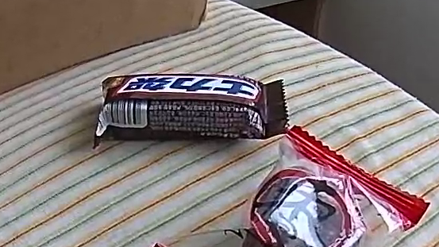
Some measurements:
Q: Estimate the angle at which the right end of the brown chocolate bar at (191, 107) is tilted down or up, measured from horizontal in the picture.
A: 0°.
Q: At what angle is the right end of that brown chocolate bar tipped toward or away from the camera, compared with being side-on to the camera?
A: Away by 3°.
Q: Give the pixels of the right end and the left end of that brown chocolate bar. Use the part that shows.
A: (289, 111) and (93, 110)
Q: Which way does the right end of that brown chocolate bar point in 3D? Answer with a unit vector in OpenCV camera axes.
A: x=1.00, y=0.01, z=0.10
